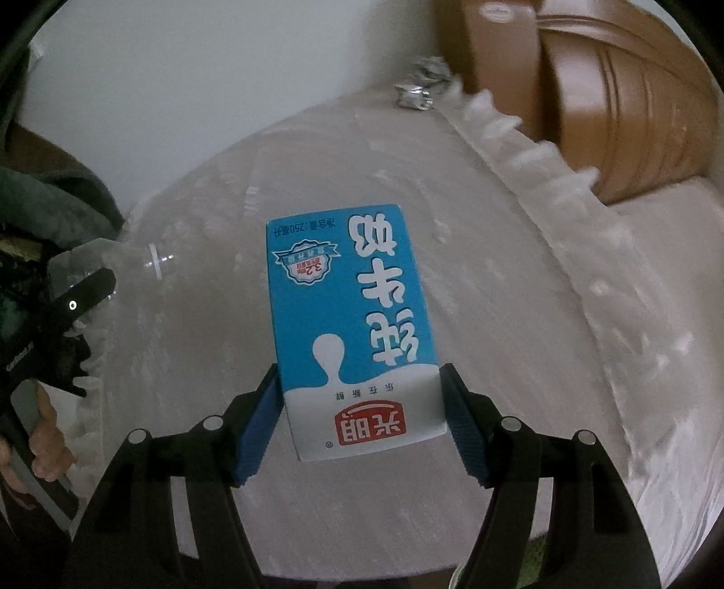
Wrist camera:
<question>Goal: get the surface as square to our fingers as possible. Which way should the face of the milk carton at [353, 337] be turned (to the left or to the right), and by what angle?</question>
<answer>Turn it to the left by 3°.</answer>
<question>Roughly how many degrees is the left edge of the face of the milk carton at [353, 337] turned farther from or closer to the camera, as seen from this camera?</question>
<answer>Closer to the camera by 1°.</answer>
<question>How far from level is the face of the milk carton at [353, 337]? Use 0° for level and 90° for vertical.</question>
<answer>20°.</answer>
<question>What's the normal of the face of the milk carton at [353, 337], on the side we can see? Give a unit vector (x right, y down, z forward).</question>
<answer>x=0.05, y=-0.28, z=-0.96</answer>
